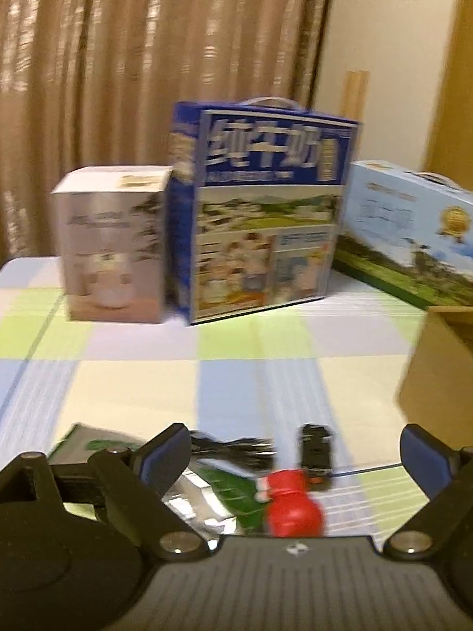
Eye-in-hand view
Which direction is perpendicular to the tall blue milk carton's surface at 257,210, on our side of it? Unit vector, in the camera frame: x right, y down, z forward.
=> (0.43, 0.51, -0.75)
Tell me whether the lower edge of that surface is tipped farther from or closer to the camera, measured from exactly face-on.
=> Farther
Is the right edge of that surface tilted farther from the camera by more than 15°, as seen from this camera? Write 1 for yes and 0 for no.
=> 1
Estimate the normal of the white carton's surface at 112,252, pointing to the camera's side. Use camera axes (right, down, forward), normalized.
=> (0.06, 0.54, -0.84)
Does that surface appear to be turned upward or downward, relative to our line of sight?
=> Down
